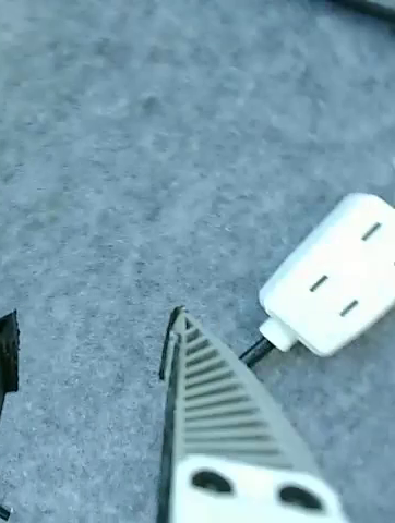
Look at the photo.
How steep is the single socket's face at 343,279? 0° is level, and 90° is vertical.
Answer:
8°
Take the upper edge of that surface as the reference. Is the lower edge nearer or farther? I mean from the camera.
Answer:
farther
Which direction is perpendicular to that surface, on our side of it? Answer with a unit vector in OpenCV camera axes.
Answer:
(-0.06, 0.17, -0.98)
